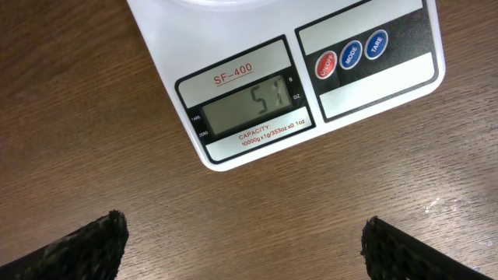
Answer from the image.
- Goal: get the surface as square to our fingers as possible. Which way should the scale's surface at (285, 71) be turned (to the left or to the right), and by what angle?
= Turn it 1 degree to the right.
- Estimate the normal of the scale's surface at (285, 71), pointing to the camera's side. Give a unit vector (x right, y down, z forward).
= x=-0.01, y=0.27, z=-0.96
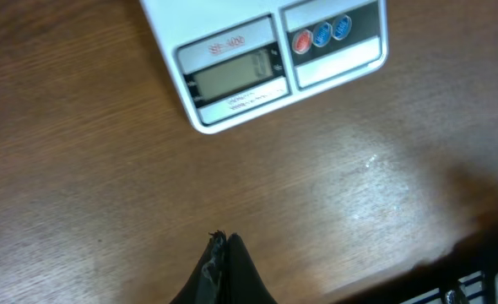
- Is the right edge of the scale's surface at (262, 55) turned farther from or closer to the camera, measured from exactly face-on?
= Farther from the camera.
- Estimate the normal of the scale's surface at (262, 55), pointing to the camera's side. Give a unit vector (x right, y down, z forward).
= x=0.25, y=0.35, z=-0.90
